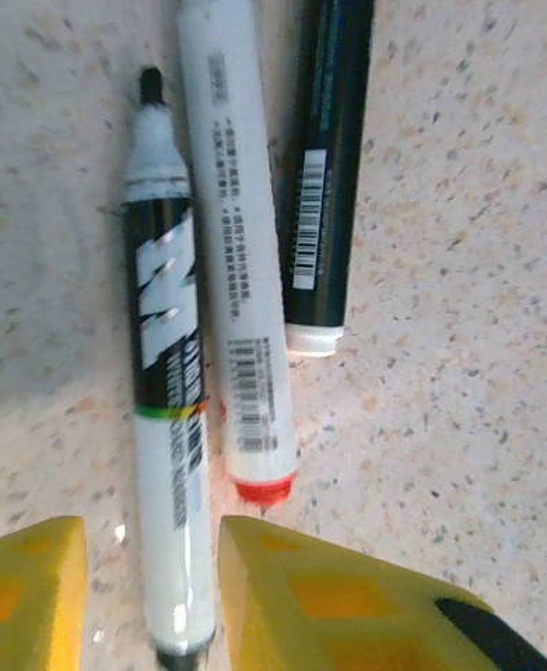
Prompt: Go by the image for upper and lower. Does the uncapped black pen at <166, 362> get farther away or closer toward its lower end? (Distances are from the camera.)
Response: Farther away.

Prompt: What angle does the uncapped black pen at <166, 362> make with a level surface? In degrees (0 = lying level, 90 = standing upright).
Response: 2°.

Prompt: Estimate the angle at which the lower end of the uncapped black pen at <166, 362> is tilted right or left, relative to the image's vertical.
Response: 3° right.

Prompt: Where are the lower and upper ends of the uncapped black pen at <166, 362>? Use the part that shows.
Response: <184, 670> and <148, 66>

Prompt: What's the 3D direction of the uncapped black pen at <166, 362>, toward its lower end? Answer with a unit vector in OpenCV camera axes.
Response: (0.03, 0.99, 0.16)

